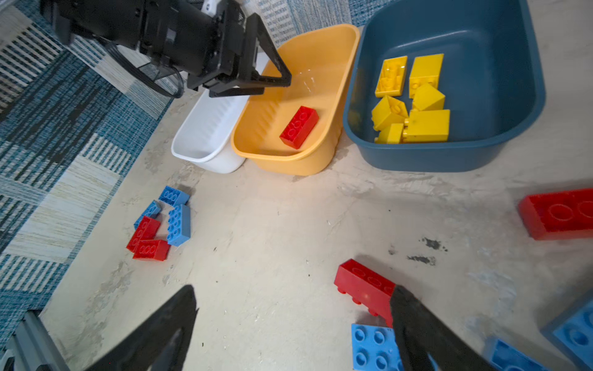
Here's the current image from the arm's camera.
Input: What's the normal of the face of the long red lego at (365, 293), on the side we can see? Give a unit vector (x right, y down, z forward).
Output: (-0.57, -0.16, -0.81)
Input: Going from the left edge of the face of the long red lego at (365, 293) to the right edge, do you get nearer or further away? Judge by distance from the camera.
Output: Nearer
